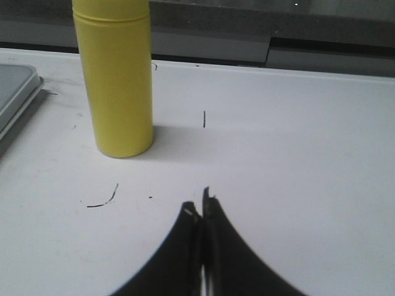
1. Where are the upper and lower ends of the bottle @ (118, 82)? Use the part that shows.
(109, 0) and (125, 157)
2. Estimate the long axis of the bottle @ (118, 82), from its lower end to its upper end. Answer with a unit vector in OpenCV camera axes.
[0.08, -0.76, -0.65]
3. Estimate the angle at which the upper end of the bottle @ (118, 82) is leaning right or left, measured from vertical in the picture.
Left by 6°.
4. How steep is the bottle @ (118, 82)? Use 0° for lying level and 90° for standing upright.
90°.
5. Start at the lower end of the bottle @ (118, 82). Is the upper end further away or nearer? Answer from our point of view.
Nearer.
